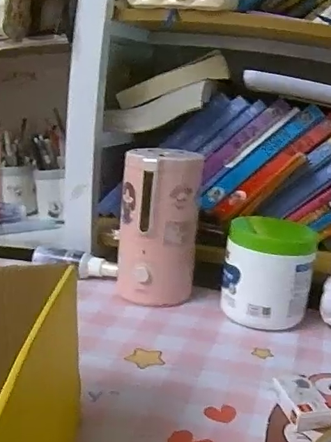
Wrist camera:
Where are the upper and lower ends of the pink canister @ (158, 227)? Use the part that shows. (165, 149) and (153, 306)
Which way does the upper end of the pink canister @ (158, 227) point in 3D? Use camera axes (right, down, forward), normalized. [0.06, -0.97, -0.24]
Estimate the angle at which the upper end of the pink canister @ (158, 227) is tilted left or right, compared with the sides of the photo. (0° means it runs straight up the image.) 4 degrees right
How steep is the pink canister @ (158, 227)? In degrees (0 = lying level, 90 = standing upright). 89 degrees
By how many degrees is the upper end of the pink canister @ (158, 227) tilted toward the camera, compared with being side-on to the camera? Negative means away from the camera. 15
